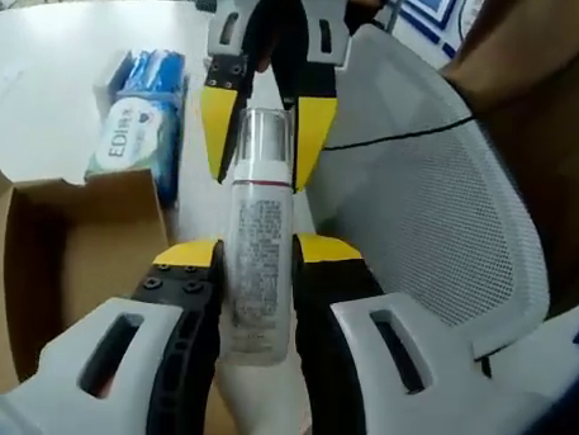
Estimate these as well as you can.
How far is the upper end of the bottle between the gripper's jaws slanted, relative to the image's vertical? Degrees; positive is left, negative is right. -2
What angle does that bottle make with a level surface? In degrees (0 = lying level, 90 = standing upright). 12°
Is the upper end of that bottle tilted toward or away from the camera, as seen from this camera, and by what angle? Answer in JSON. {"direction": "away", "degrees": 14}
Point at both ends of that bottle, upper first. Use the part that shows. (x=263, y=109) and (x=254, y=365)
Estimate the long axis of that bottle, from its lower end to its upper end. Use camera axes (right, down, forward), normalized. x=-0.02, y=-0.96, z=0.27
